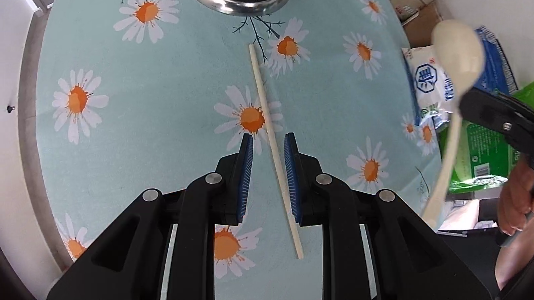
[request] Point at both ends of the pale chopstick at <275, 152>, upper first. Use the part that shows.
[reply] <250, 44> and <301, 259>
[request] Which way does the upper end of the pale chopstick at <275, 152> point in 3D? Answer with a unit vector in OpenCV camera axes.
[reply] x=-0.22, y=-0.97, z=-0.07
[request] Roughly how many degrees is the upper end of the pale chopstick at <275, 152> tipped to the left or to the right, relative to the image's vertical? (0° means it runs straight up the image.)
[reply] 13 degrees to the left
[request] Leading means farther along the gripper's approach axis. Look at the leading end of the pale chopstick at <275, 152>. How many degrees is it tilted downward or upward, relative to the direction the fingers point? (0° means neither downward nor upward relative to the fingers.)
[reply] 62 degrees upward
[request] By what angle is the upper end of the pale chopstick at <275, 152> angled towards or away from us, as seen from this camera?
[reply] 7 degrees towards us
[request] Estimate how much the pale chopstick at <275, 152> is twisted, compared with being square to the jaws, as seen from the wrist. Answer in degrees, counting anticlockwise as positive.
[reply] 15
